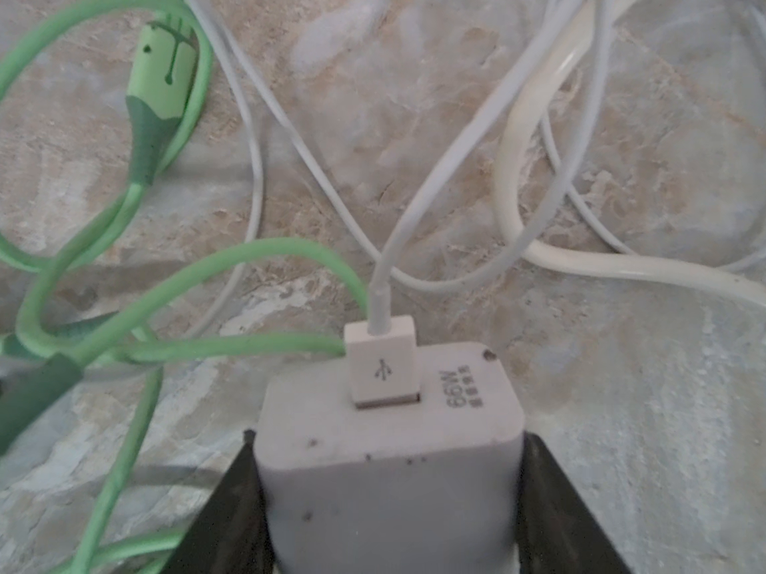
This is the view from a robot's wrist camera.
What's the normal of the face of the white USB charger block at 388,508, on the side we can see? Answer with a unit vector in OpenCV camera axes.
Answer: x=0.06, y=0.34, z=-0.94
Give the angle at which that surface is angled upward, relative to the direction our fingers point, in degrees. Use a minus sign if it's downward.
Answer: 17
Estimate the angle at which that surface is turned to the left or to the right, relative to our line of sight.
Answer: 6° to the right
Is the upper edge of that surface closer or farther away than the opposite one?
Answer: Closer
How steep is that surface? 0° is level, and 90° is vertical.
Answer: 17°
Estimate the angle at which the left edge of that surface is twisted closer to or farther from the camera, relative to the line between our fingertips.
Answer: 5° closer to the camera
